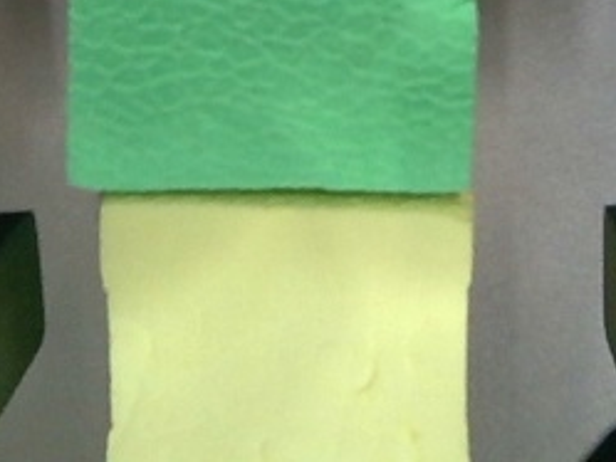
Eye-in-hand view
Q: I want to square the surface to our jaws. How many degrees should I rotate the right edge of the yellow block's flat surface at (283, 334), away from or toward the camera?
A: 0°
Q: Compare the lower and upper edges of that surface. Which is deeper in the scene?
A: Lower
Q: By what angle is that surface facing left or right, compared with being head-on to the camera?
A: Left by 6°
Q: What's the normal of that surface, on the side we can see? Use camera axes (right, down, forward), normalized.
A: (-0.08, 0.35, -0.93)
